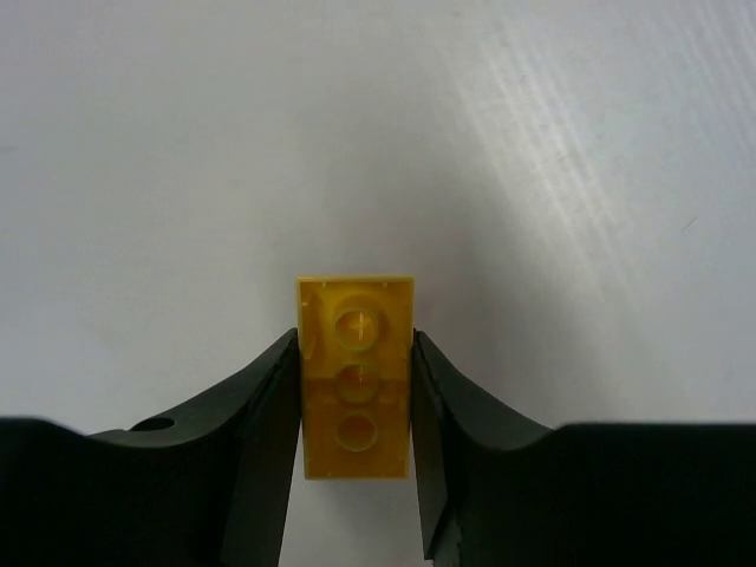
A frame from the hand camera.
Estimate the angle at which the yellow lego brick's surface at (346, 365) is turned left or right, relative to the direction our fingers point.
2 deg right
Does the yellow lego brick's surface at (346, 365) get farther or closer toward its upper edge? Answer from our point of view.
Closer
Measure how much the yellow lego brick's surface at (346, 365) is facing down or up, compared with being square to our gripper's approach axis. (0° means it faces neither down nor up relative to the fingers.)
45 deg up
